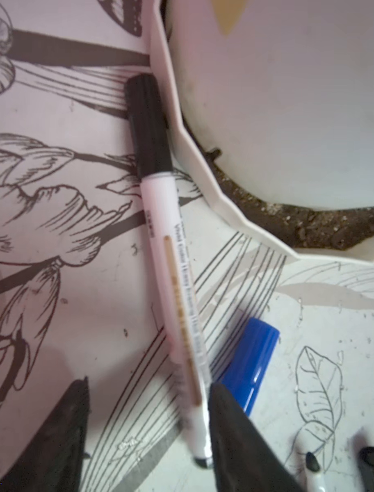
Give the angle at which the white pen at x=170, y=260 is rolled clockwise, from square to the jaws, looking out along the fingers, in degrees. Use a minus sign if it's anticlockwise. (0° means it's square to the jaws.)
-12

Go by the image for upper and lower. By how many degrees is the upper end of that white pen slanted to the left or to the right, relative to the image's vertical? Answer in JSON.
{"direction": "left", "degrees": 10}

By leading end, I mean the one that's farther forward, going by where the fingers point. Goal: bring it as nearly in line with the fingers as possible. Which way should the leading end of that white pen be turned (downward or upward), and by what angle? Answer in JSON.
{"turn": "down", "degrees": 66}

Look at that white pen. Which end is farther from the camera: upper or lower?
The lower end

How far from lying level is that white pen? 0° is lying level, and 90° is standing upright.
1°

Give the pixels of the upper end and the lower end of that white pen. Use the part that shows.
x=136, y=75 and x=208, y=467

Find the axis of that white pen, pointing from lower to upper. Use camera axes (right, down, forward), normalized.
(-0.19, -0.98, -0.09)

